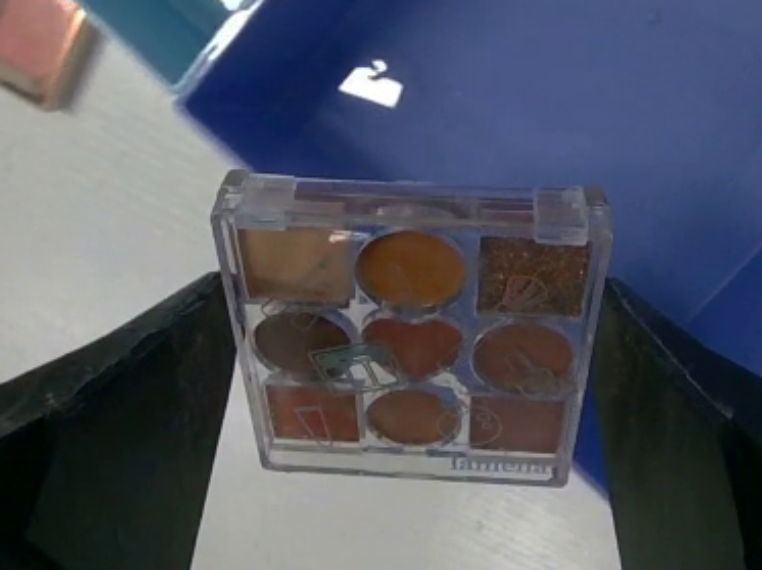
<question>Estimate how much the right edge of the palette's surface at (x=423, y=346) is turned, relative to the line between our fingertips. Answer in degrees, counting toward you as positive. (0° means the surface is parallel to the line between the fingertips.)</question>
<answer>3</answer>
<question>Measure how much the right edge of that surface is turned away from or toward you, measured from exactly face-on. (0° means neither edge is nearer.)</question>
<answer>7 degrees toward</answer>
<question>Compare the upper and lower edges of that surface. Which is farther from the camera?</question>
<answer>Lower</answer>
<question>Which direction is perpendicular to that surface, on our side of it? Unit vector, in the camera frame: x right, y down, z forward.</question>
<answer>[-0.13, 0.63, -0.77]</answer>
